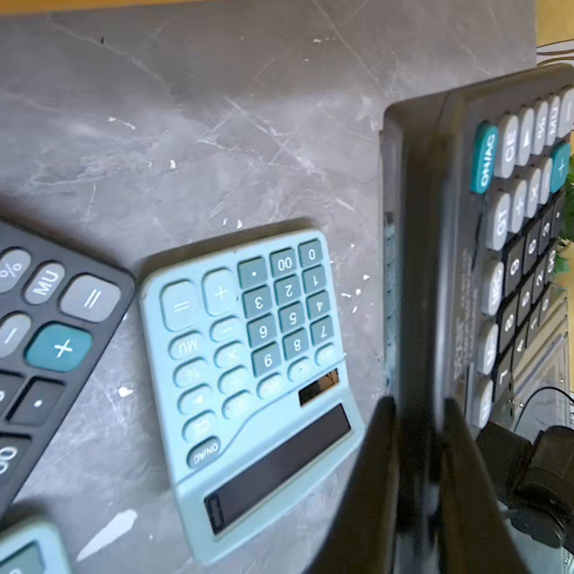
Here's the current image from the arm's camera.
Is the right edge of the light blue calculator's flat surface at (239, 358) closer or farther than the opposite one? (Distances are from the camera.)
farther

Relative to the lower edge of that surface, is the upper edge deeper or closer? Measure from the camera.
closer

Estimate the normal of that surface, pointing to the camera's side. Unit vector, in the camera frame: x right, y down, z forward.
(0.54, 0.09, -0.83)

